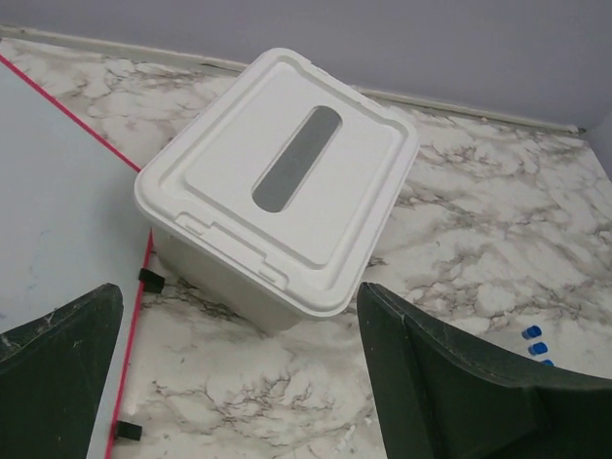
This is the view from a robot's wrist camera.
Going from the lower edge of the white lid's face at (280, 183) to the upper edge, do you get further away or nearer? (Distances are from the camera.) Further away
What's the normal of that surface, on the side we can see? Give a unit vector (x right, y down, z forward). [0.34, -0.49, -0.80]
